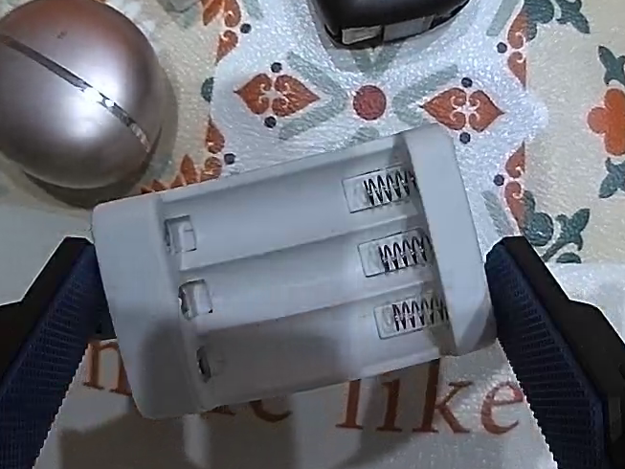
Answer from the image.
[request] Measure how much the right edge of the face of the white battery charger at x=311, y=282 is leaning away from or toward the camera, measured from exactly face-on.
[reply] 1 degree toward the camera
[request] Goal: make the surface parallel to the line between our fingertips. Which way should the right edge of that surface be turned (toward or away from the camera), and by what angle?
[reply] Turn it 3 degrees away from the camera
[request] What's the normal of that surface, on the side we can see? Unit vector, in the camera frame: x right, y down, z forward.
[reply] [-0.01, 0.01, -1.00]
